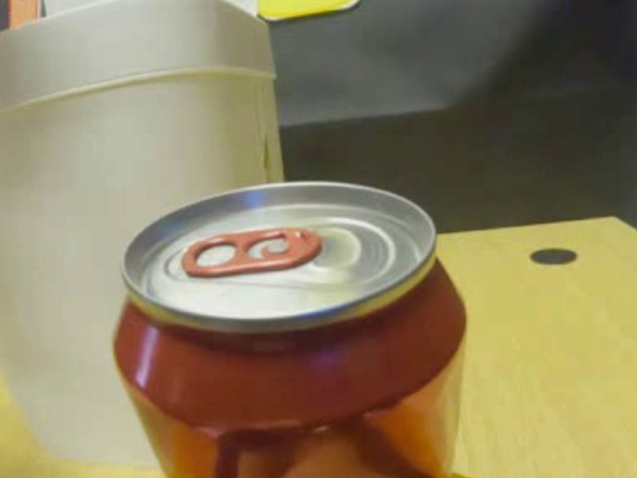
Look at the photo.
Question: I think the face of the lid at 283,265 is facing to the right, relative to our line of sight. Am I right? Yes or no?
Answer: No.

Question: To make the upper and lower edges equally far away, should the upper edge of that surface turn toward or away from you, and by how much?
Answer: Turn it toward me by 56°.

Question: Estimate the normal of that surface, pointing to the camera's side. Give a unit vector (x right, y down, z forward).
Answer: [-0.10, -0.85, -0.51]

